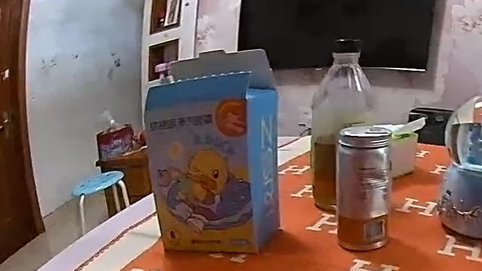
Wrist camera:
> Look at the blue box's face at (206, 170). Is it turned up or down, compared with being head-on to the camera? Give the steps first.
Normal (right, down, forward): (-0.44, 0.18, -0.88)
Result: Down
